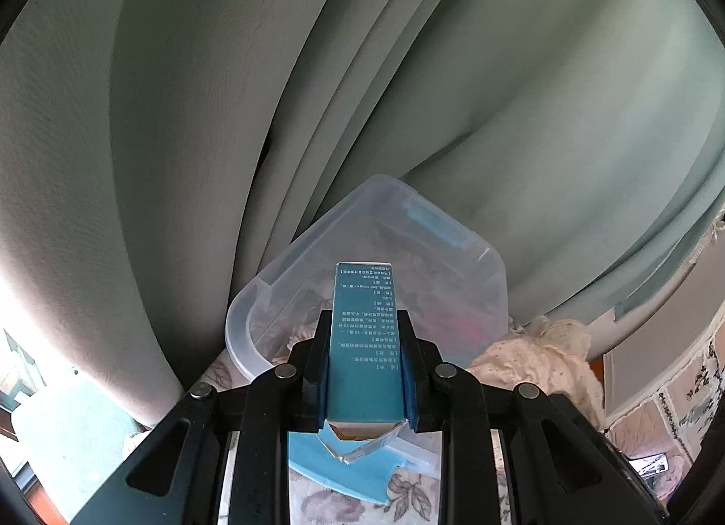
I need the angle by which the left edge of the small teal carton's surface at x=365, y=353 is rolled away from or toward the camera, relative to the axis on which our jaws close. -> 1° away from the camera
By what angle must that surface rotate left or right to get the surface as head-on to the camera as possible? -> turn it 1° left
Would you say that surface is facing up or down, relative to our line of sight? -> up
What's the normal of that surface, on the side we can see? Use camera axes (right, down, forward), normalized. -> x=0.00, y=-0.70, z=-0.71
